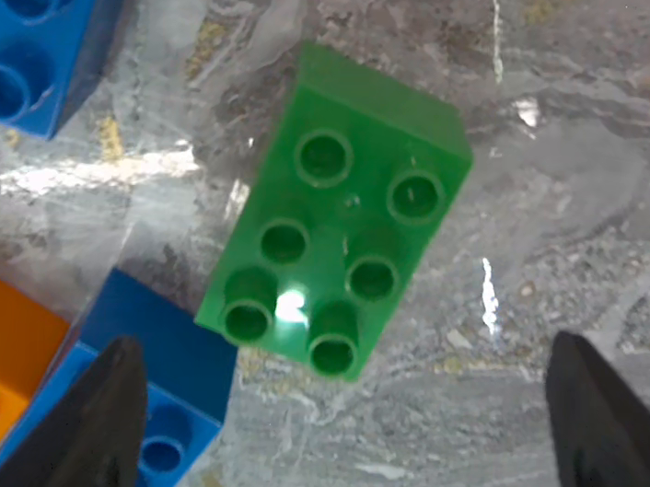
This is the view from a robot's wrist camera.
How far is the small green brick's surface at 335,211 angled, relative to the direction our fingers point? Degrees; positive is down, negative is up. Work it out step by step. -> Normal (right, down, forward): [0.00, 0.60, -0.80]
Fingers: [0.03, -0.71, 0.70]
Result: -8
